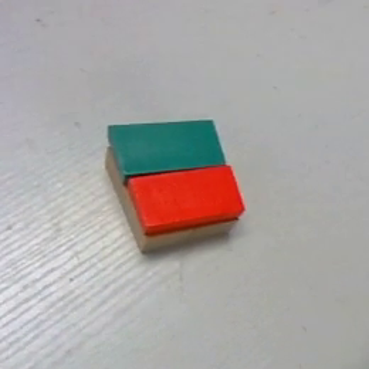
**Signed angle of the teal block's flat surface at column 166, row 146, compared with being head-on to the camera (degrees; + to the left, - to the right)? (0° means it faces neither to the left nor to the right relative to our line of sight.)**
-8

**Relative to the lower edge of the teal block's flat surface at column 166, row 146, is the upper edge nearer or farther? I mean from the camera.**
farther

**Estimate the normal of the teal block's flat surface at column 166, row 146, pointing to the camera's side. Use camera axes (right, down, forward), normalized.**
x=0.15, y=-0.35, z=-0.93

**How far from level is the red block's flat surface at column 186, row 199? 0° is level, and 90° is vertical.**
2°

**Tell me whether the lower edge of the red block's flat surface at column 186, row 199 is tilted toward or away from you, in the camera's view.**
toward

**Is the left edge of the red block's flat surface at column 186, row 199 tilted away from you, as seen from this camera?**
no

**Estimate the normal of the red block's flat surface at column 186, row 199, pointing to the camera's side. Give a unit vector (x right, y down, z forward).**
x=0.16, y=-0.31, z=-0.94

